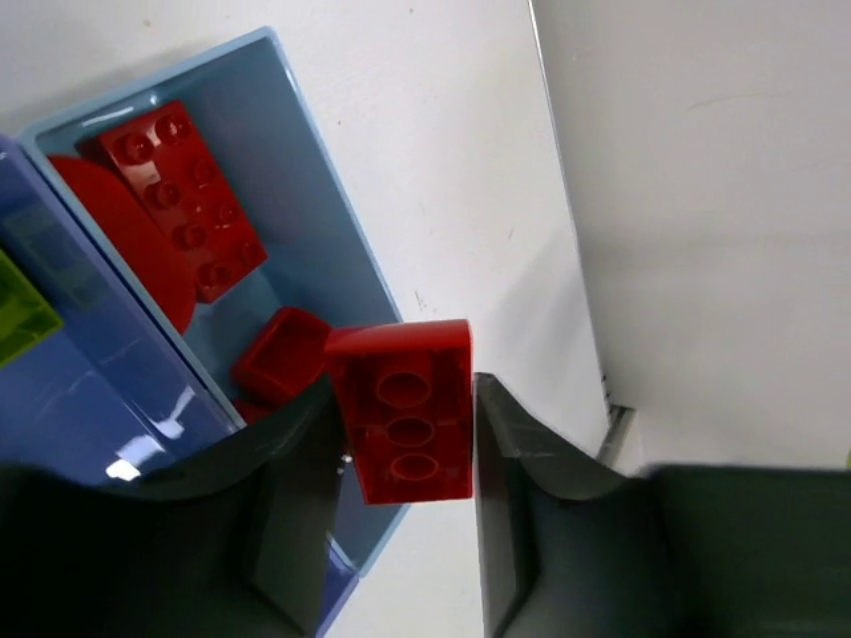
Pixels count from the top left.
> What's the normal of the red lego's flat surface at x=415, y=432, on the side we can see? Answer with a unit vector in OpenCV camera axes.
[0.03, 0.56, -0.83]
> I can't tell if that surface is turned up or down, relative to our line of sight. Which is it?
down
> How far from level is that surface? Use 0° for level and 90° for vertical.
56°
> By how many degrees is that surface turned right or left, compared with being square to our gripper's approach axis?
3° right
